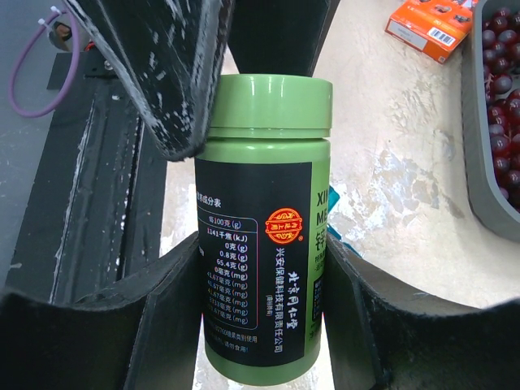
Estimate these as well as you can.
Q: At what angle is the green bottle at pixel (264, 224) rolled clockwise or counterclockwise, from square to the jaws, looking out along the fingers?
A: Clockwise by 2°
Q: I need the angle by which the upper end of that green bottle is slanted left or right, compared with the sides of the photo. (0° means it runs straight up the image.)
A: Right by 1°
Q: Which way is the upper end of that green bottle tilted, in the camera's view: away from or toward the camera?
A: Toward
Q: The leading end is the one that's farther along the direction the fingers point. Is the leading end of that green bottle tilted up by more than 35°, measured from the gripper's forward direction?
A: Yes
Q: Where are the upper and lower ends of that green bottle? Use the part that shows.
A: (268, 74) and (261, 385)
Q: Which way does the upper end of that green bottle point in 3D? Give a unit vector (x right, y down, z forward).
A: [0.02, -0.98, -0.21]
